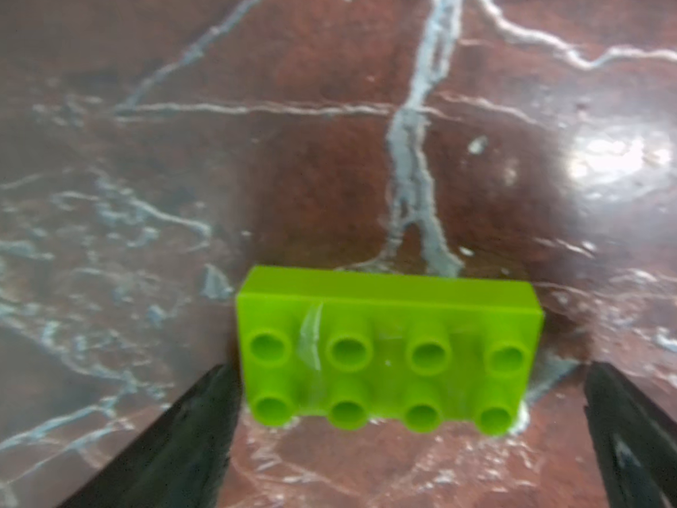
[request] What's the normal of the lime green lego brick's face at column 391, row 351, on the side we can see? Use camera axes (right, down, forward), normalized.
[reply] [-0.14, 0.49, -0.86]
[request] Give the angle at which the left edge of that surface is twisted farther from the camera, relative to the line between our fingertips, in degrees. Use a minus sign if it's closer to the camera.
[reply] -2
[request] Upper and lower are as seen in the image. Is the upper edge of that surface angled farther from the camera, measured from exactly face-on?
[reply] no
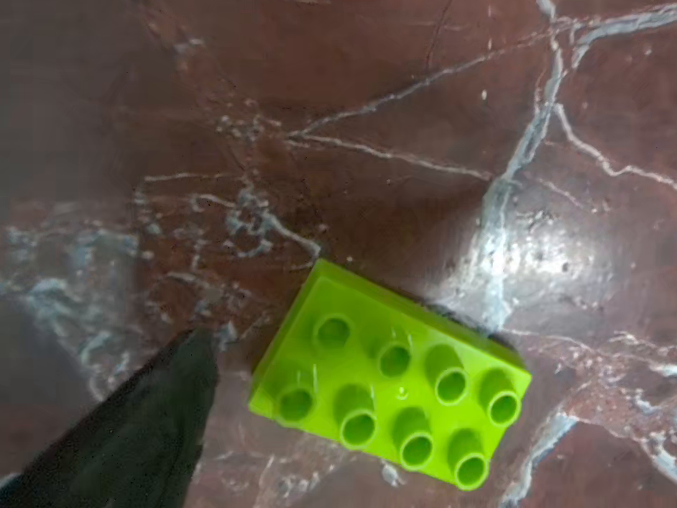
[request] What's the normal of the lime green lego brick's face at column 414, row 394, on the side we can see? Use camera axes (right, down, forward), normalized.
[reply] [0.11, 0.38, -0.92]
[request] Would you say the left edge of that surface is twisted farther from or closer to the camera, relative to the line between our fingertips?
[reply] closer
